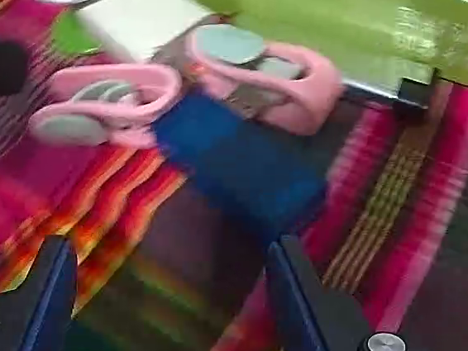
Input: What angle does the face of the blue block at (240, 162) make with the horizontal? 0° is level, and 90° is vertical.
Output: 2°
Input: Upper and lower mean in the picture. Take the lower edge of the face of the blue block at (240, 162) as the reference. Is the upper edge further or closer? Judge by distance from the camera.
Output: Further
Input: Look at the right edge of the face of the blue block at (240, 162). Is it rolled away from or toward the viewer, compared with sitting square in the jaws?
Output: Toward
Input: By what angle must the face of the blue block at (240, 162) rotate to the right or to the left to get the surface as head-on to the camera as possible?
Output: Turn it 6° right
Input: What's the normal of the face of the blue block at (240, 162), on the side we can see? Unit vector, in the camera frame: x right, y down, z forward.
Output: x=-0.10, y=-0.50, z=-0.86
